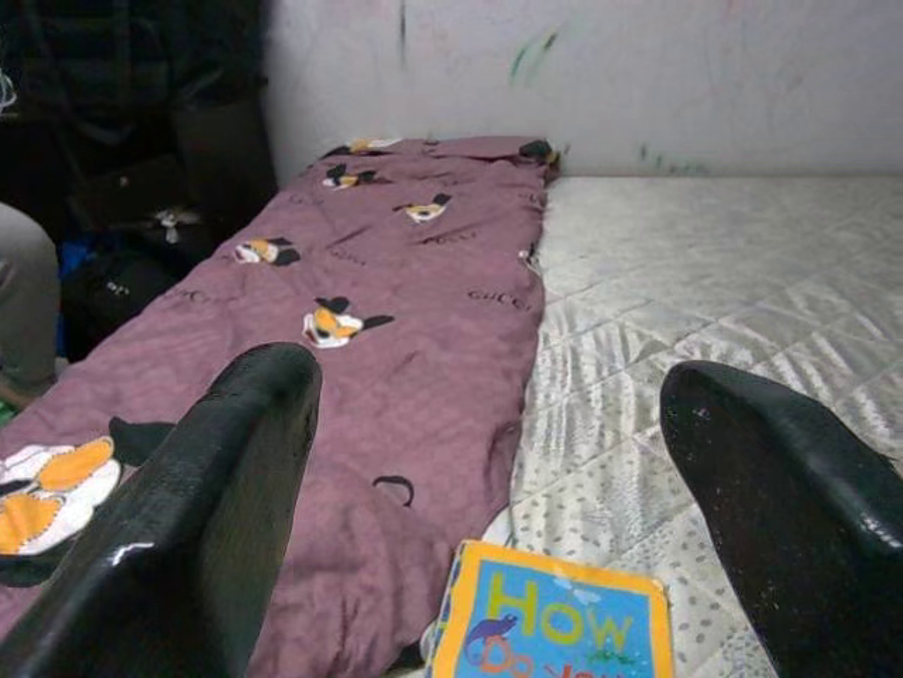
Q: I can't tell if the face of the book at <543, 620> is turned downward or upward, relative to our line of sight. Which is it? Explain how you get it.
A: Normal (right, down, forward): x=0.03, y=-0.85, z=-0.53
Result: Up
